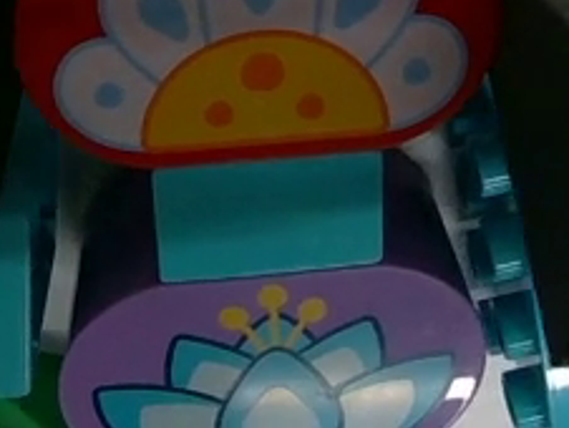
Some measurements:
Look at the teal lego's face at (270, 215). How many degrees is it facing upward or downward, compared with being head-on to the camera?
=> Downward by 32°
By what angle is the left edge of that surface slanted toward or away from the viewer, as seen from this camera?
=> Toward the viewer by 4°
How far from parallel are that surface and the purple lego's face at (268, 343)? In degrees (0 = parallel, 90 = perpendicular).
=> 8°
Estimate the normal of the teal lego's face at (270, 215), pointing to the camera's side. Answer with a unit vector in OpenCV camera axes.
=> x=0.07, y=0.52, z=-0.85
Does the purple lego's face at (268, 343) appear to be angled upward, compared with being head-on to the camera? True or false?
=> False
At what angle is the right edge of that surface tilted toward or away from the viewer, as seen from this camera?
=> Away from the viewer by 6°
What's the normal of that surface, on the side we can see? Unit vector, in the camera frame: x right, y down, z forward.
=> x=0.08, y=0.63, z=-0.77
